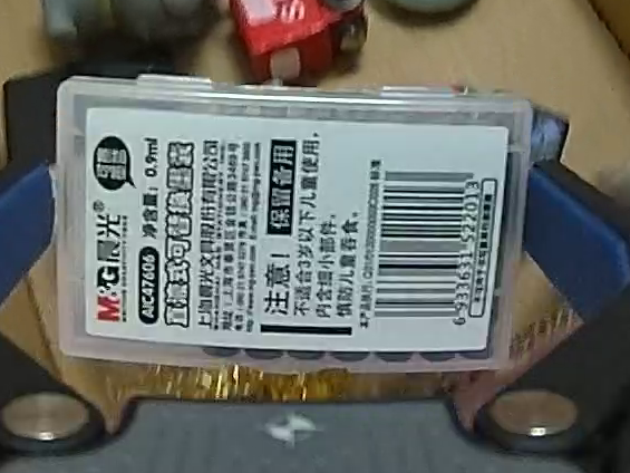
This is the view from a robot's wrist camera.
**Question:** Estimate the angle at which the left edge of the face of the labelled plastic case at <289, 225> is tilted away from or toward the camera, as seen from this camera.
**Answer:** 1 degree toward.

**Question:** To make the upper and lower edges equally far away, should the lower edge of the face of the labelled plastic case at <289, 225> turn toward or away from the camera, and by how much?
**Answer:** Turn it 6 degrees toward the camera.

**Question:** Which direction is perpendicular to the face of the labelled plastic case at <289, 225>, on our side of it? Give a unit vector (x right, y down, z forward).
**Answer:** [0.04, 0.13, -0.99]

